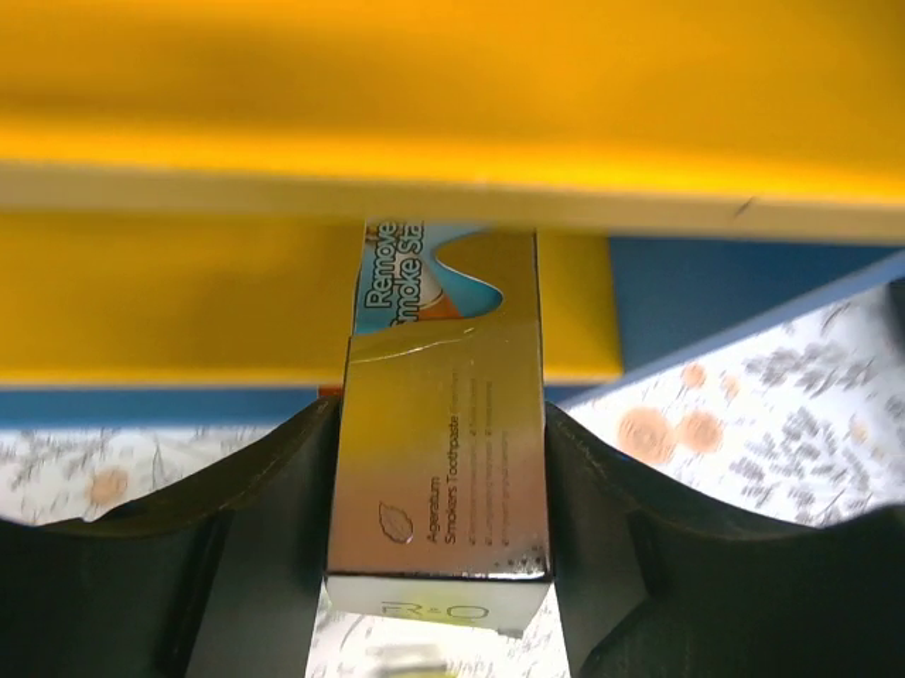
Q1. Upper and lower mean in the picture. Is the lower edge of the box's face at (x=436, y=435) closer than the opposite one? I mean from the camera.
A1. yes

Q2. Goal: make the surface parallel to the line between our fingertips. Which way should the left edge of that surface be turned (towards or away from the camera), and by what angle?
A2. turn it towards the camera by 1°

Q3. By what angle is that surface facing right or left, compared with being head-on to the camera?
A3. left by 2°

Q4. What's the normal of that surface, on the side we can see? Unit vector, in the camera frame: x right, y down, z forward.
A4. (-0.01, -0.50, -0.86)

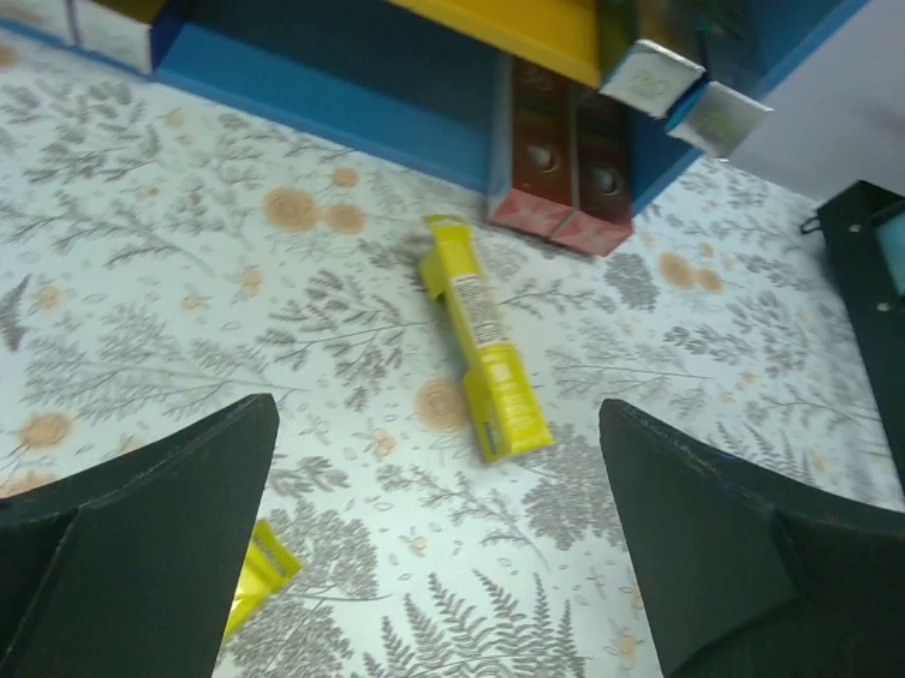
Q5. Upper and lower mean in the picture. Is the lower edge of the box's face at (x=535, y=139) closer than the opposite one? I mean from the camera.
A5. yes

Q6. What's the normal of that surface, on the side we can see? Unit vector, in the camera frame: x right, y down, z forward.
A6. (0.36, -0.40, -0.85)

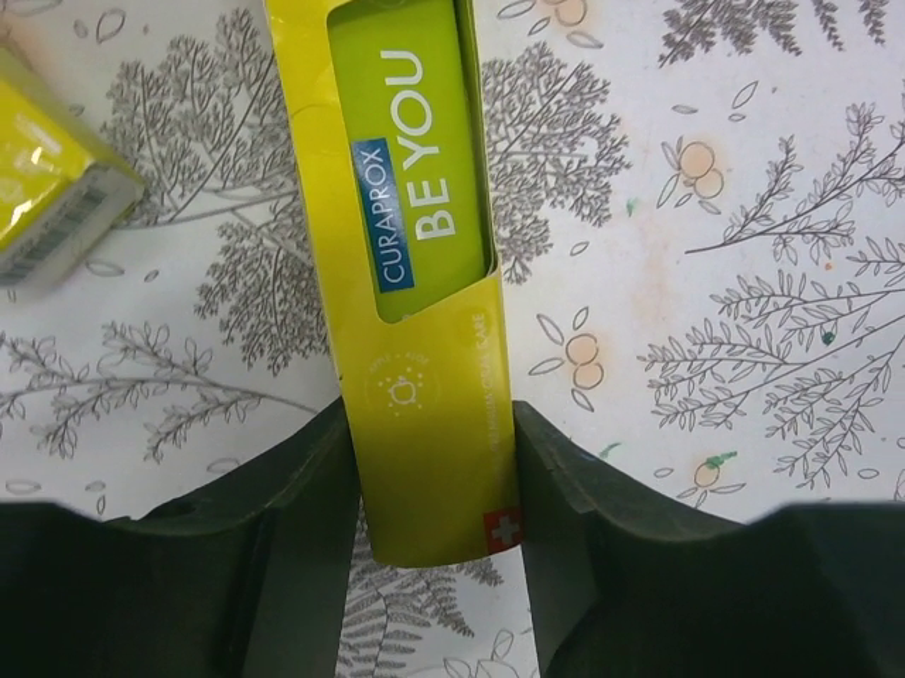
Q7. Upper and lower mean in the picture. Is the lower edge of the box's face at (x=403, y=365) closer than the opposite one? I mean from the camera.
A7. no

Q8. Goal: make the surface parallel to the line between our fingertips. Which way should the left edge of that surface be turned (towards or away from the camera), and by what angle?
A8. turn it away from the camera by 5°

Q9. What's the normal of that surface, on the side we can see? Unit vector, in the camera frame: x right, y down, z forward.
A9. (0.10, 0.19, -0.98)

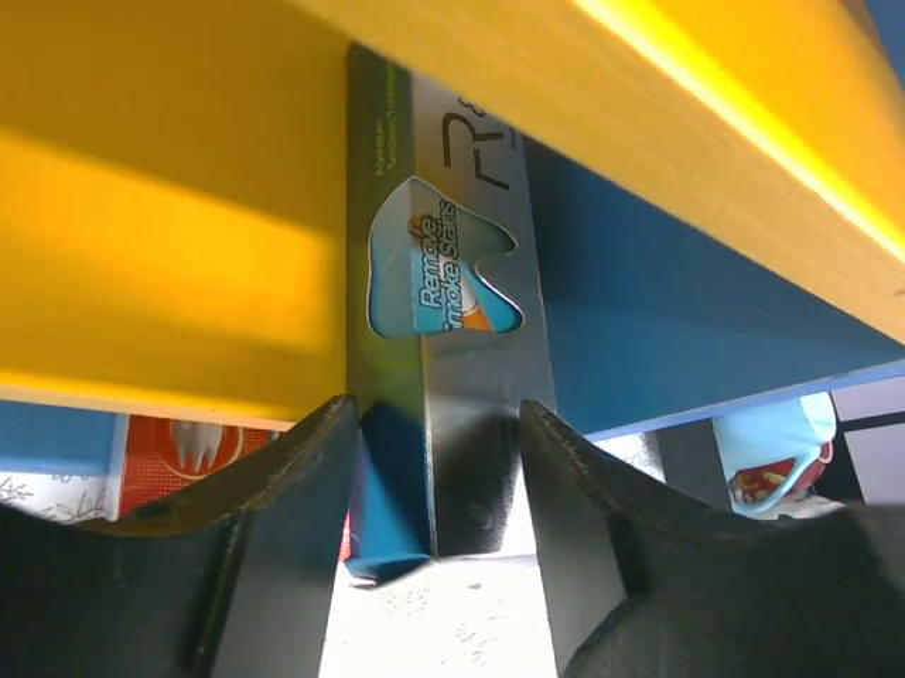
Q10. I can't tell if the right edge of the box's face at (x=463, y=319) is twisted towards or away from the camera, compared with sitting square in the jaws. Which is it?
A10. away

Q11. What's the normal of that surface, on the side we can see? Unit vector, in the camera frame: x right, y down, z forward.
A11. (0.53, -0.32, -0.79)

